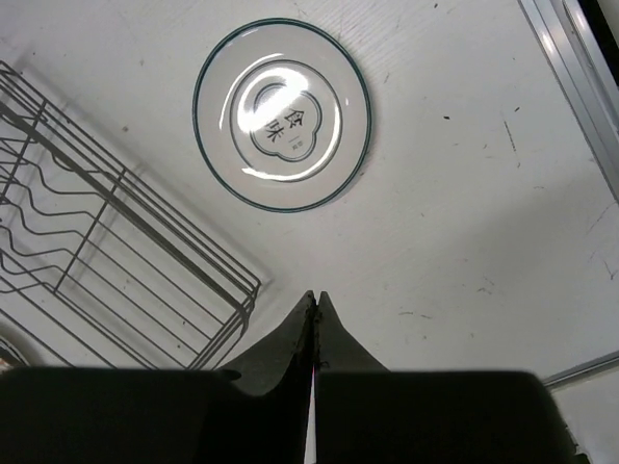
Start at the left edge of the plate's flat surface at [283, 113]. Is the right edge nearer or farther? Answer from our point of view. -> Nearer
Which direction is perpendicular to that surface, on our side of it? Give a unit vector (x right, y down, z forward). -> [-0.24, 0.27, -0.93]
